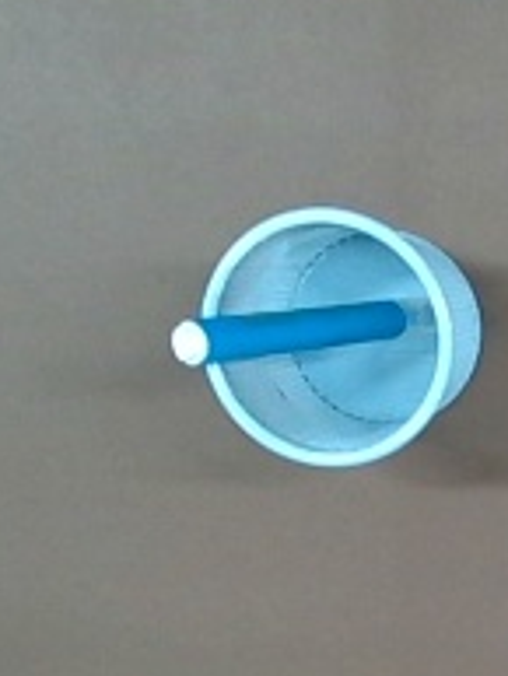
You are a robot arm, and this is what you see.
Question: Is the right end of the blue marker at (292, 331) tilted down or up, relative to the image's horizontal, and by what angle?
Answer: up by 7°

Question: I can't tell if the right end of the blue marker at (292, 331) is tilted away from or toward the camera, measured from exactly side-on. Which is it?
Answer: away from the camera

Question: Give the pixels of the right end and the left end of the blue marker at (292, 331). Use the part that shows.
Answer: (408, 318) and (172, 346)

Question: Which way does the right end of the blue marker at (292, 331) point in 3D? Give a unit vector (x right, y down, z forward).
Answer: x=0.81, y=-0.12, z=0.58

